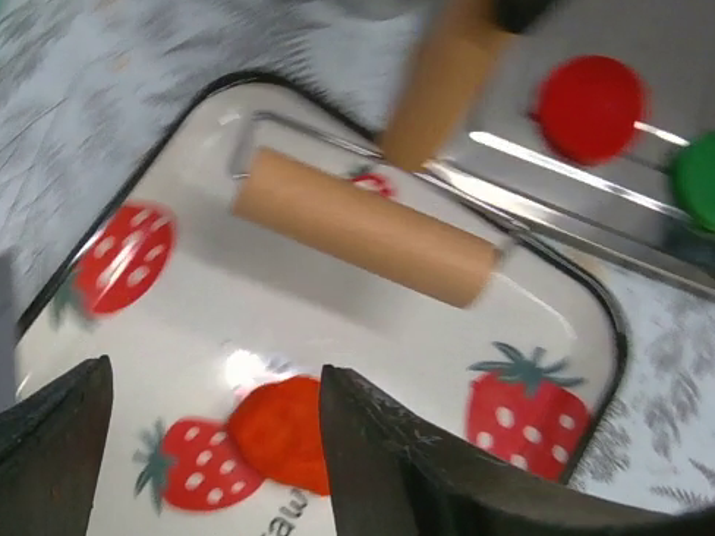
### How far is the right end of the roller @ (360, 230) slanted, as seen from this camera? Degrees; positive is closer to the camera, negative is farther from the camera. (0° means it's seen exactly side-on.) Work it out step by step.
Ends: right (487, 284); left (240, 179)
Axis, left to right (right, down, forward): x=0.91, y=0.40, z=0.14
Result: -7

